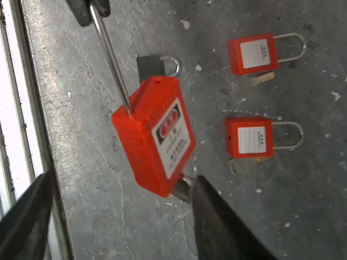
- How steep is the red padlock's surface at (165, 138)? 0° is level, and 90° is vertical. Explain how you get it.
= Normal (right, down, forward): (0.81, 0.18, -0.55)
Up: (0.20, 0.28, -0.94)
Result: 43 degrees
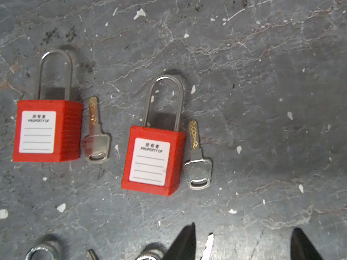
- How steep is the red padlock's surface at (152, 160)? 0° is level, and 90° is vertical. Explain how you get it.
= Normal (right, down, forward): (-0.32, -0.02, -0.95)
Up: (-0.33, -0.01, -0.94)
Result: 0 degrees
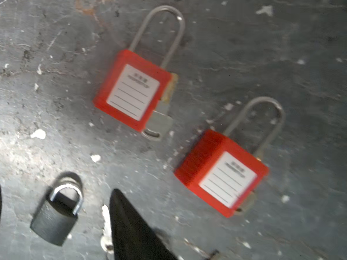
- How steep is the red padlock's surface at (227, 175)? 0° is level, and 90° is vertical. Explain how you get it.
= Normal (right, down, forward): (0.43, 0.27, -0.86)
Up: (0.44, 0.27, -0.86)
Result: 1 degree
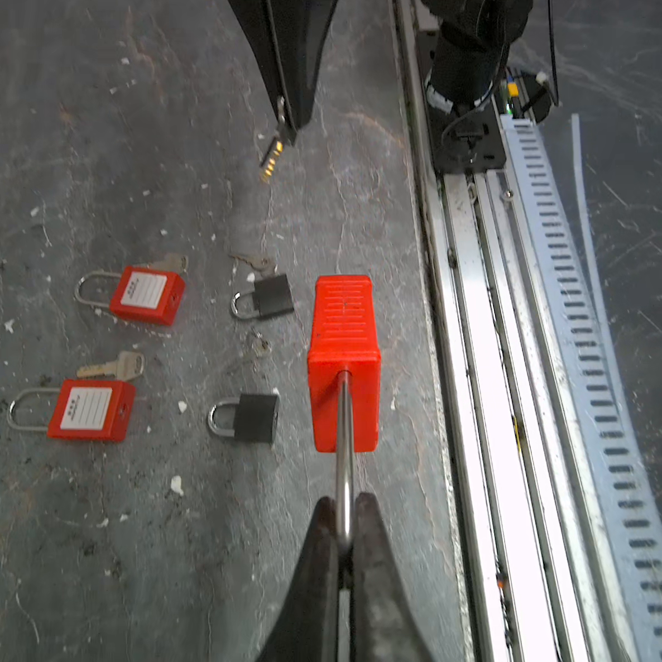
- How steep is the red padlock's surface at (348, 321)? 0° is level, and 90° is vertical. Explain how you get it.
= Normal (right, down, forward): (-0.05, -0.81, -0.58)
Up: (-0.05, -0.36, -0.93)
Result: 33 degrees
